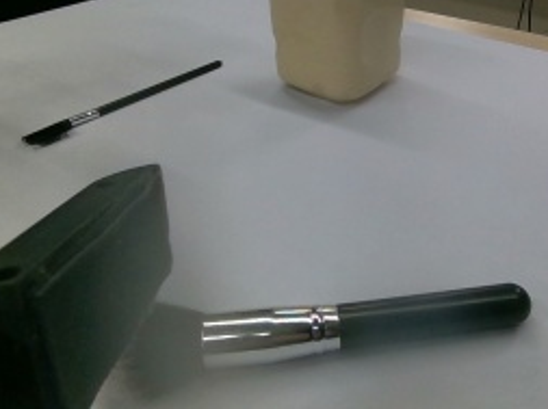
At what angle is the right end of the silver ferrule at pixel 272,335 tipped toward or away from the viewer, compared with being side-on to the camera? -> 6 degrees toward
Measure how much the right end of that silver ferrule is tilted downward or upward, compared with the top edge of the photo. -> 8 degrees up
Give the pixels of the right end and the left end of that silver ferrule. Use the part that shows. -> 338,326 and 202,345
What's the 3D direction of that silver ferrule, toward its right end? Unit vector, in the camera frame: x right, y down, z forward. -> [0.99, -0.11, -0.08]
